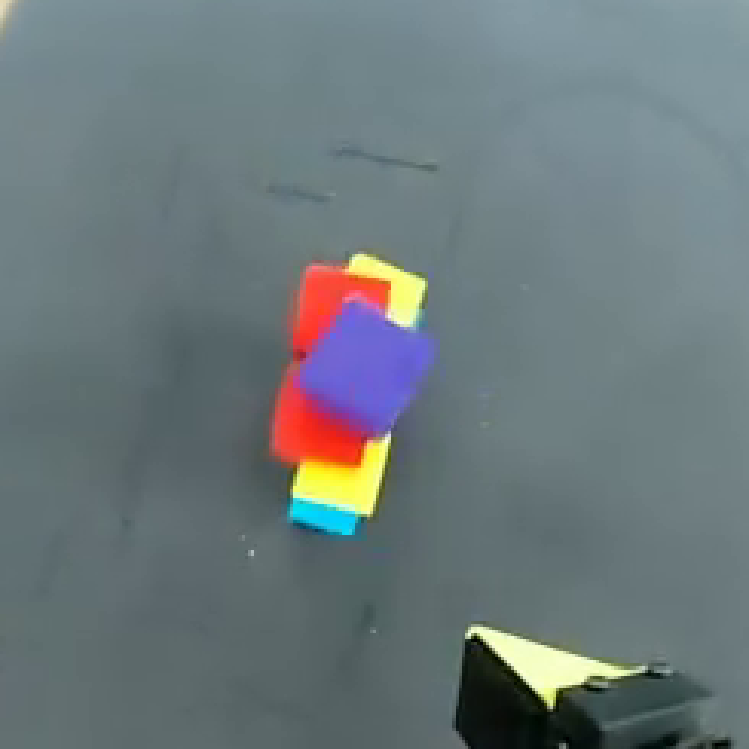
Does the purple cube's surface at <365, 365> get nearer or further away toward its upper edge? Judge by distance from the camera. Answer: further away
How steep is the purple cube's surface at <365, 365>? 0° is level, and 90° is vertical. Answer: 4 degrees
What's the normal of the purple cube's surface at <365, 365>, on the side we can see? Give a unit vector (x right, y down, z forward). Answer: (0.13, -0.18, -0.98)
